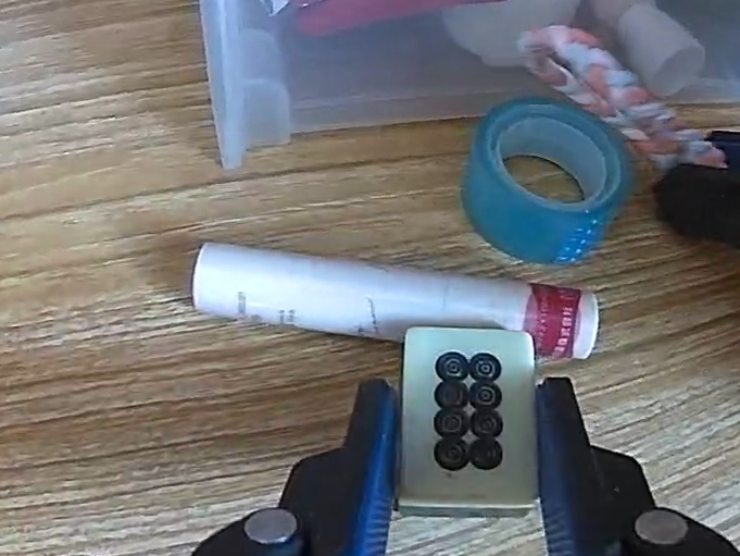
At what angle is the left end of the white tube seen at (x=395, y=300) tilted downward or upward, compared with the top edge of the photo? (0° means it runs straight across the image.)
5 deg upward.
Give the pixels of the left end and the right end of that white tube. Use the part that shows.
(x=192, y=280) and (x=599, y=316)
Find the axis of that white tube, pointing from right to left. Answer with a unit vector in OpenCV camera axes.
(-1.00, -0.09, 0.02)
